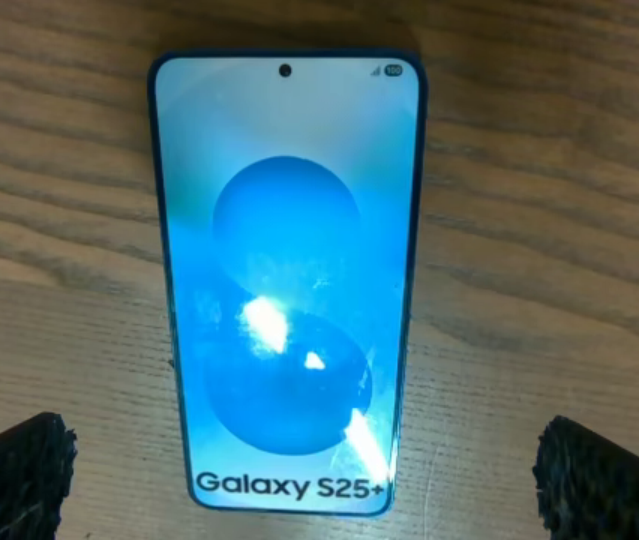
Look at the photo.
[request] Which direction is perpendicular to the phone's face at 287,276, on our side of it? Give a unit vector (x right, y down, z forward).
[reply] x=-0.01, y=0.34, z=-0.94
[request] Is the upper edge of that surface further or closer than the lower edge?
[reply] closer
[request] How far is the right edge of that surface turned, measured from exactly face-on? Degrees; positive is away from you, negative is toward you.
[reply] -4
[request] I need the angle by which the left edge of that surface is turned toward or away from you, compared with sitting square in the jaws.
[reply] 2 degrees away
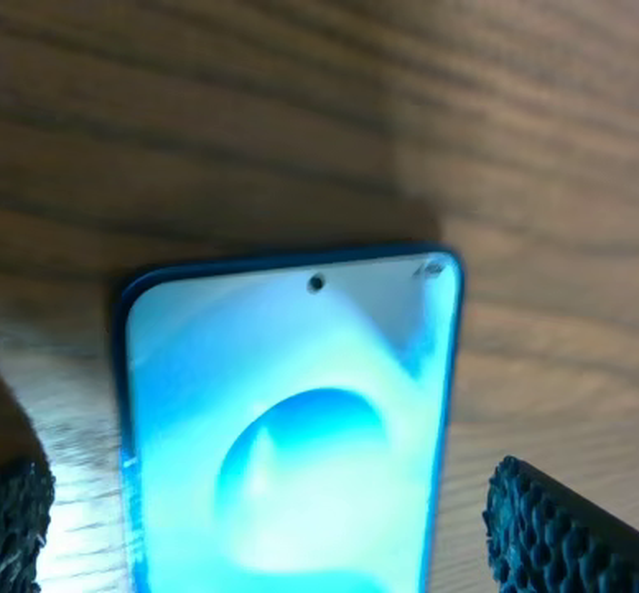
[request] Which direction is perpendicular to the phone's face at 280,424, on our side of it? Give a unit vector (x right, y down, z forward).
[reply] x=0.48, y=0.28, z=-0.83
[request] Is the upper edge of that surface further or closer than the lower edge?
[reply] closer
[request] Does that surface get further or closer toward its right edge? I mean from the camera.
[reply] further
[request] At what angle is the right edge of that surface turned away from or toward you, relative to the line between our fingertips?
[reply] 24 degrees away
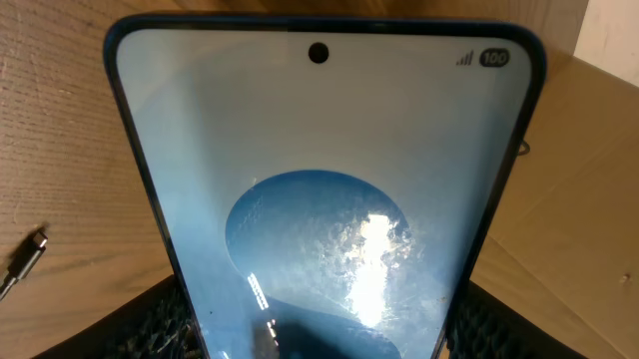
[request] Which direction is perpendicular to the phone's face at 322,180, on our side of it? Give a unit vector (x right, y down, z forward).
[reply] x=-0.06, y=0.44, z=-0.90
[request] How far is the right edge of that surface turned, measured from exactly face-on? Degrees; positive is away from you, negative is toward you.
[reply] -3
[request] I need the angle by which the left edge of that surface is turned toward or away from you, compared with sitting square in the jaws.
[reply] 3 degrees away
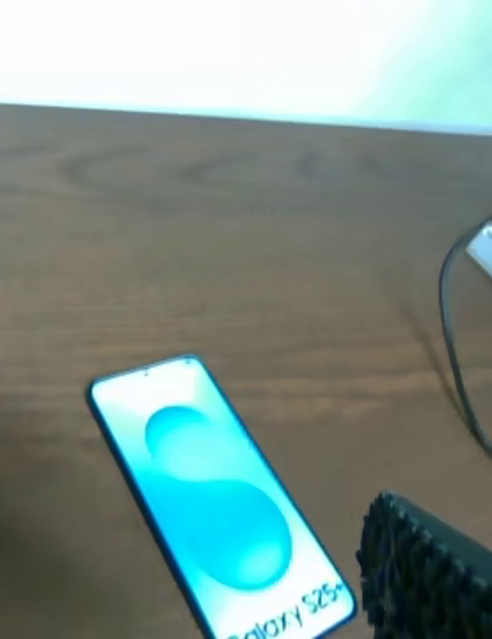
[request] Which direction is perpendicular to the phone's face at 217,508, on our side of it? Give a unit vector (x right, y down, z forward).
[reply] x=0.36, y=-0.65, z=-0.67
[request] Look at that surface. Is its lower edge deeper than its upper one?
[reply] no
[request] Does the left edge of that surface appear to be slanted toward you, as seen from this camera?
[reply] yes
